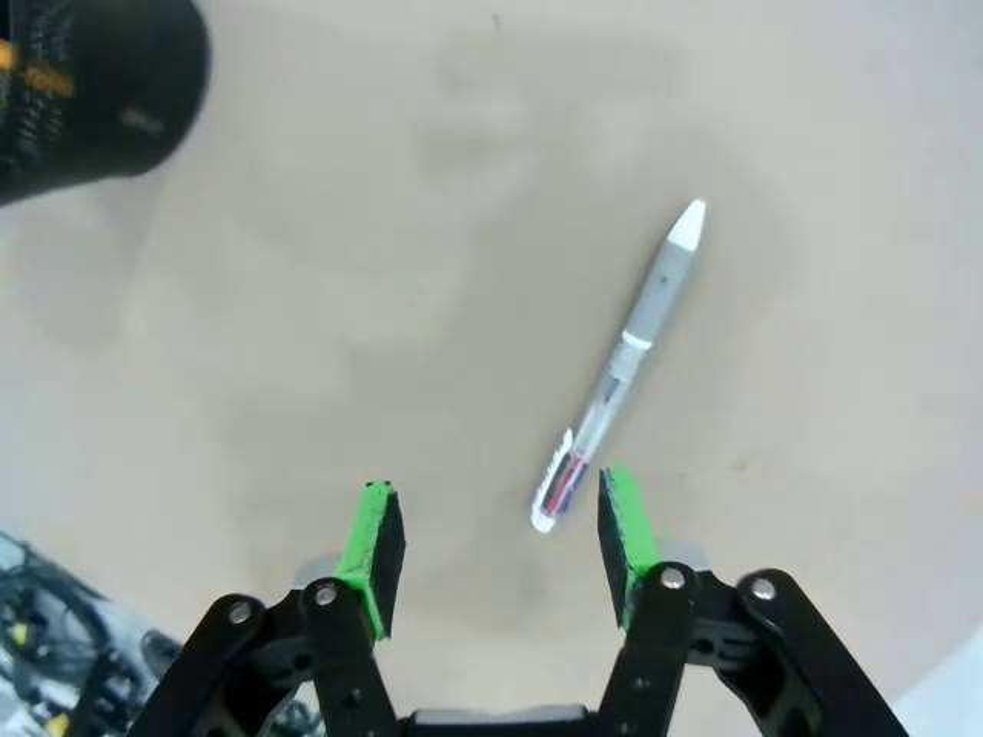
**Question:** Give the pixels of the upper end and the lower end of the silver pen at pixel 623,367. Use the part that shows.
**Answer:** 703,201 and 535,528

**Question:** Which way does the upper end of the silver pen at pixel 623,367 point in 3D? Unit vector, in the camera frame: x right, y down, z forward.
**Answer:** [0.34, -0.84, -0.42]

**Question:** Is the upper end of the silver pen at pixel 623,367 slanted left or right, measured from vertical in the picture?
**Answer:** Right.

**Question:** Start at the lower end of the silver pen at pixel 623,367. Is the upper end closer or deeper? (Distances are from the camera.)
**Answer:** Closer.

